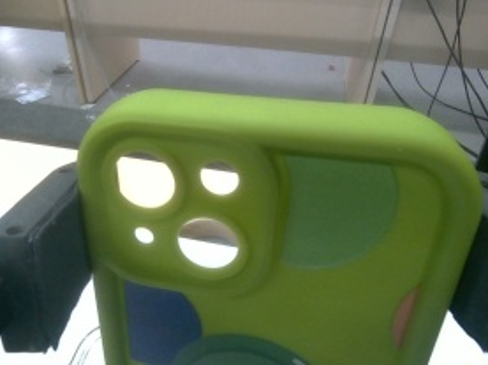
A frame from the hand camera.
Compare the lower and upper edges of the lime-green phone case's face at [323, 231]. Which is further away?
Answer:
lower
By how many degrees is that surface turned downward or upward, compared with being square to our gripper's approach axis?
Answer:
3 deg down
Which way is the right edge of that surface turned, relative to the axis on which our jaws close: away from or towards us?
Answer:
towards
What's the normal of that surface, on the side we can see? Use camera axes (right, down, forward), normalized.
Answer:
x=-0.09, y=0.42, z=-0.90
